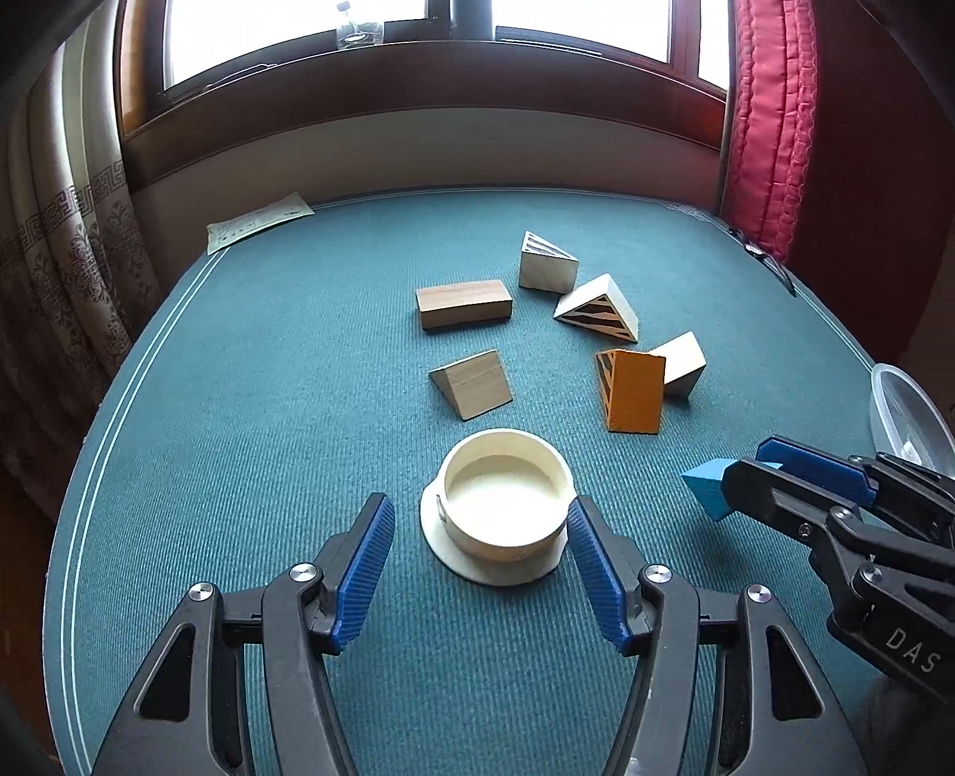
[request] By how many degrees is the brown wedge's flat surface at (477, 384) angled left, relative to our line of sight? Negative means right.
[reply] -22
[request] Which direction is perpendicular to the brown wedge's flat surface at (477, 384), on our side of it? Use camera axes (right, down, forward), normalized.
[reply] [0.38, -0.06, -0.93]
